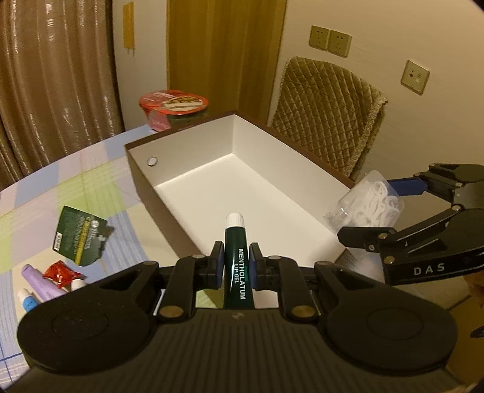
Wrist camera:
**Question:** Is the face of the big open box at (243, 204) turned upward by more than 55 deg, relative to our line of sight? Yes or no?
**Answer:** no

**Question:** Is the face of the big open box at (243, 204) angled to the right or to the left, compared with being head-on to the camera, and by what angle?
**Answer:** to the right by 8 deg

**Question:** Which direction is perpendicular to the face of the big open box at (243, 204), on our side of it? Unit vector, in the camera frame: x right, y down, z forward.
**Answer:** (0.09, -0.69, -0.72)

